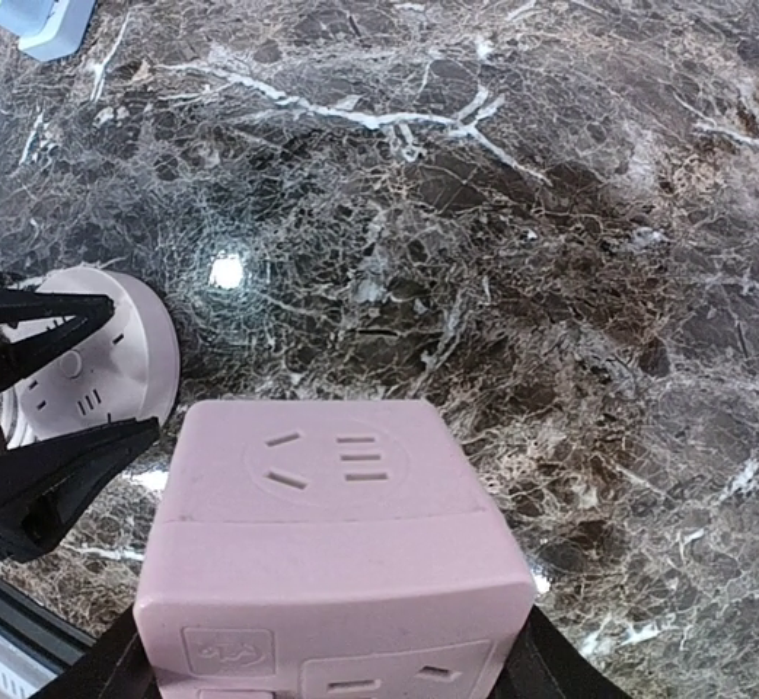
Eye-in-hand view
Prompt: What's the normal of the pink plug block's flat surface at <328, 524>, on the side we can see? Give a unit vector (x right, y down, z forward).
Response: x=0.09, y=-0.91, z=-0.39

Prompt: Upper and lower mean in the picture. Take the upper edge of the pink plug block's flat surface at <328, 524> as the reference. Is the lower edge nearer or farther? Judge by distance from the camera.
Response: nearer

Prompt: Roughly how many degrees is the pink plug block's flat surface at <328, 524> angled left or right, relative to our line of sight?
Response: 4° right

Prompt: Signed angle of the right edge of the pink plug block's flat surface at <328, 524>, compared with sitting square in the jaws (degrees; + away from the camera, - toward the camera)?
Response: 3

